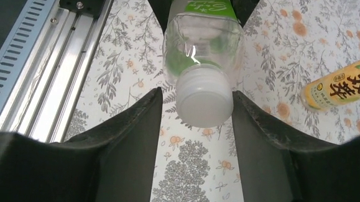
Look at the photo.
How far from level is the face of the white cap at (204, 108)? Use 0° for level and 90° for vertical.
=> 59 deg.
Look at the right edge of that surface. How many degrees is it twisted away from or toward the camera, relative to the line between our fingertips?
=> Away from the camera by 1 deg.
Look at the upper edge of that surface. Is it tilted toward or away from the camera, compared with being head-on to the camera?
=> Toward the camera.
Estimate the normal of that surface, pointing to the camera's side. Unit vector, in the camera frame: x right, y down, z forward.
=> x=-0.04, y=0.66, z=-0.75
